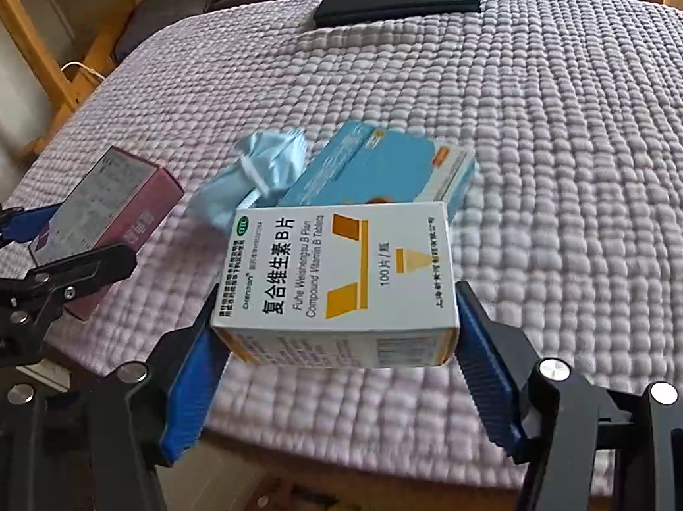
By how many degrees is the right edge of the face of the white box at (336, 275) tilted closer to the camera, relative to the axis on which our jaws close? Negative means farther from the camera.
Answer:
6
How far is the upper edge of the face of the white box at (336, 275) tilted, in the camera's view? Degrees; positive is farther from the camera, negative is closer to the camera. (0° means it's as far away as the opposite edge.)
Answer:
25
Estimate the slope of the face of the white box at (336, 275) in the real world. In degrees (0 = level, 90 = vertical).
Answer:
8 degrees
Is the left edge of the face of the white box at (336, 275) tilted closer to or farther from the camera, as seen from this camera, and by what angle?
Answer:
farther from the camera by 8 degrees
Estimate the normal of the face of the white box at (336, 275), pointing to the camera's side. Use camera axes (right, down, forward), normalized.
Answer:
(-0.11, -0.46, -0.88)
